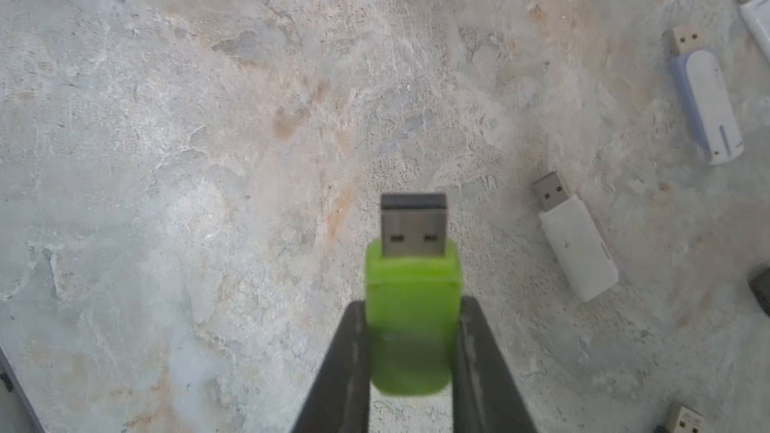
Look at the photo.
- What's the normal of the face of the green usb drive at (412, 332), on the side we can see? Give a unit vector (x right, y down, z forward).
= (-0.04, 0.53, -0.85)
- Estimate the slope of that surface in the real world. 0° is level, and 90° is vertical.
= 22°
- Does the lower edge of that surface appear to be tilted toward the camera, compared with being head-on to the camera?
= No
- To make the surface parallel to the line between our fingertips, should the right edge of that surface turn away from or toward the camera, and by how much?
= Turn it 1° toward the camera
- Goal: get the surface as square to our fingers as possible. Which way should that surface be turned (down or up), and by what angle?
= Turn it 12° down
